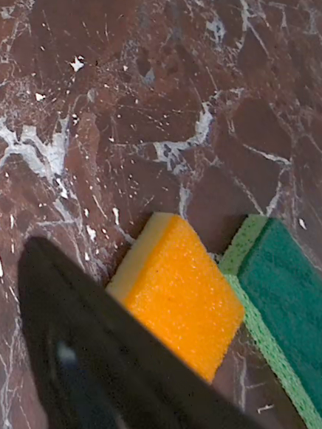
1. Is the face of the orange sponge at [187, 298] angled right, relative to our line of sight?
yes
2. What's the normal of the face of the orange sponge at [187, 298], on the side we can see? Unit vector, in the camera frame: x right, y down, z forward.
(0.80, -0.08, -0.59)
